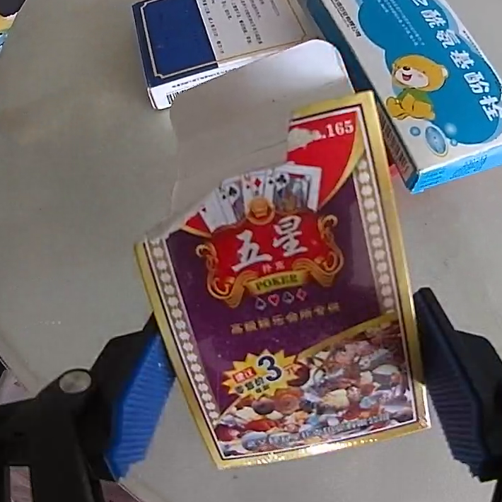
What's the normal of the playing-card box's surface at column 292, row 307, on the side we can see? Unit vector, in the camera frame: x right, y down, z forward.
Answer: (-0.05, 0.21, -0.98)
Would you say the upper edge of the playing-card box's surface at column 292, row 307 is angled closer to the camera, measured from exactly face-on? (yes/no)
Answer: yes
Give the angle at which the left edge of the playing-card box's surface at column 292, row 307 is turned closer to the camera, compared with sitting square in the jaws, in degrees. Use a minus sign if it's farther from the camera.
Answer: 4
